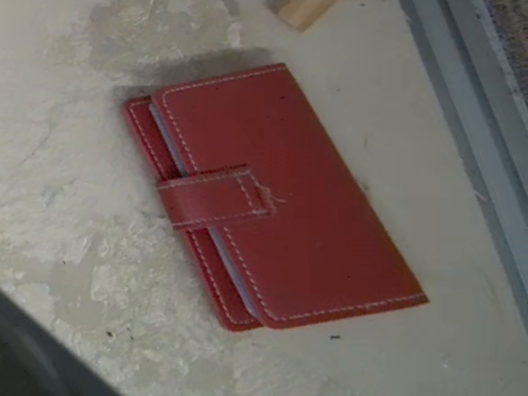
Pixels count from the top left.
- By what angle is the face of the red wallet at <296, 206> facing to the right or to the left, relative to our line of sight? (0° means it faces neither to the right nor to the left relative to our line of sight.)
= 33 deg right
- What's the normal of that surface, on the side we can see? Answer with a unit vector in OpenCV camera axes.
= [0.52, -0.14, -0.84]
